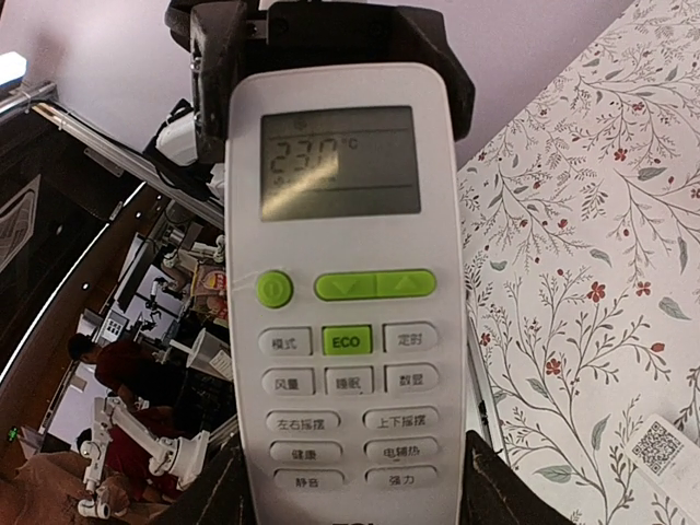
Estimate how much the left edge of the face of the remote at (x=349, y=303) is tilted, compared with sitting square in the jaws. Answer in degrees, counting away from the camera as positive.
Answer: 2
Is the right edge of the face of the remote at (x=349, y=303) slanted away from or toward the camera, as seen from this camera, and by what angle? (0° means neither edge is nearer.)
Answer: toward by 2°
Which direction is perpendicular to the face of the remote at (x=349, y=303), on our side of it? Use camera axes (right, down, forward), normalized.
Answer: [-0.04, -0.05, -1.00]
